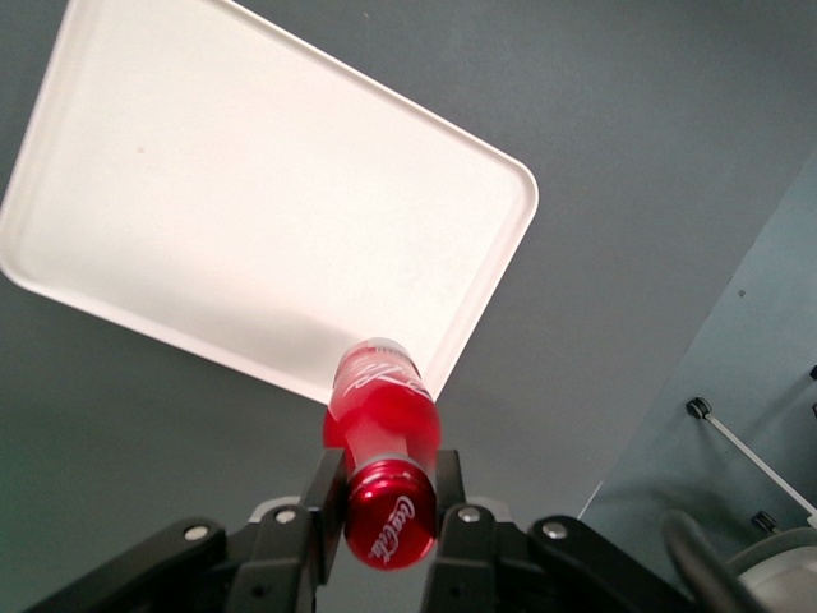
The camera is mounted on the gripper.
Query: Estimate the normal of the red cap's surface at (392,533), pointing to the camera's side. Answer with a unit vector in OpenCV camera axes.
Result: (-0.03, 0.08, -1.00)
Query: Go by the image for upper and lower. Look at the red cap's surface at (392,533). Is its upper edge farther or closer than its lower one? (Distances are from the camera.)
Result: closer
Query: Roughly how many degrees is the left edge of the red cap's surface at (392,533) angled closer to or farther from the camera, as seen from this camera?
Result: farther by 4 degrees
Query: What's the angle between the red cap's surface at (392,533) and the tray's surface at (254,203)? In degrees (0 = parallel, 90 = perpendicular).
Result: 14 degrees
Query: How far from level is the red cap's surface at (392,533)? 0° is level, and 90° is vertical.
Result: 14 degrees
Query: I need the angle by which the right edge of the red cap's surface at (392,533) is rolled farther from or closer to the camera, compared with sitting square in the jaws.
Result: 0 degrees
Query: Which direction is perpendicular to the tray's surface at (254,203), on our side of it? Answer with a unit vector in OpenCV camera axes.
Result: (0.15, 0.24, -0.96)
